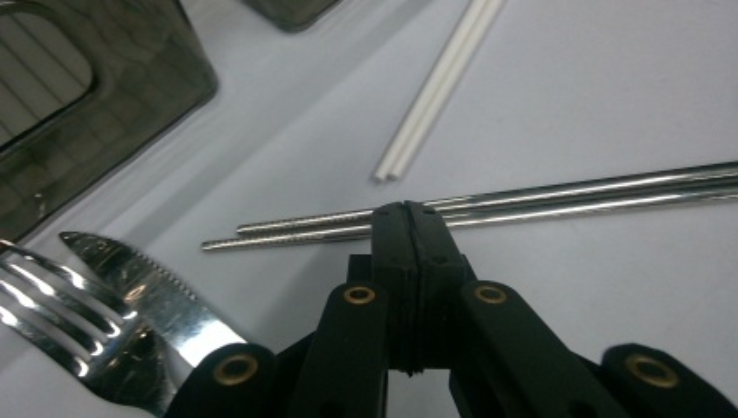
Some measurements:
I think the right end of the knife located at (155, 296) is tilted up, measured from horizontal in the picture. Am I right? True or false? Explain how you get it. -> Ends: right (231, 358); left (70, 225)
Result: false
